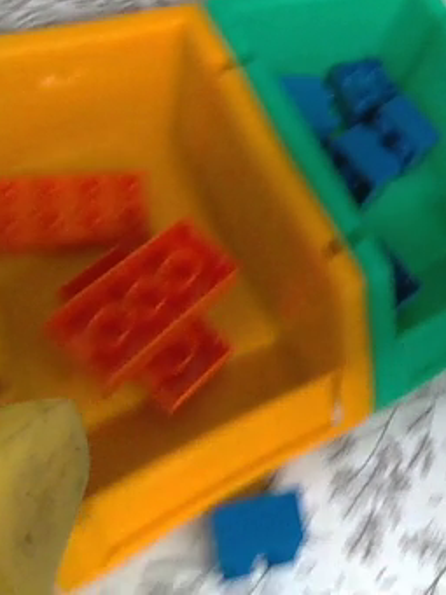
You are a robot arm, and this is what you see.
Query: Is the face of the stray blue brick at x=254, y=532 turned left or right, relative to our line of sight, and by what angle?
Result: right by 11°
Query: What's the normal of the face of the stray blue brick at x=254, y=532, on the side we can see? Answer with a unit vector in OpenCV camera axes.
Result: x=0.15, y=-0.35, z=-0.92
